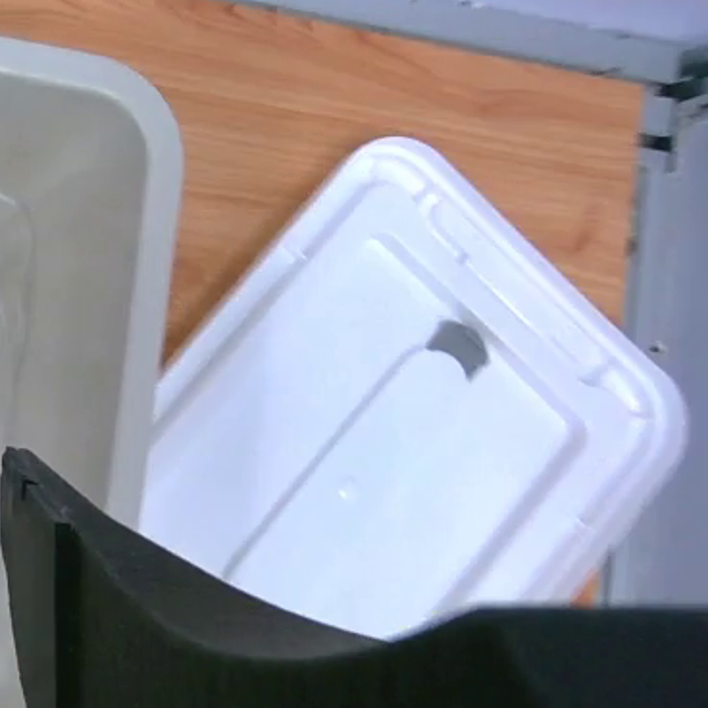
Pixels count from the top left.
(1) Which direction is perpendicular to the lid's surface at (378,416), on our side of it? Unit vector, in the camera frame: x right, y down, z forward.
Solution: x=0.56, y=-0.04, z=-0.83
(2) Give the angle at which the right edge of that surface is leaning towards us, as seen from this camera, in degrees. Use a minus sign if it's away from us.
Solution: -35
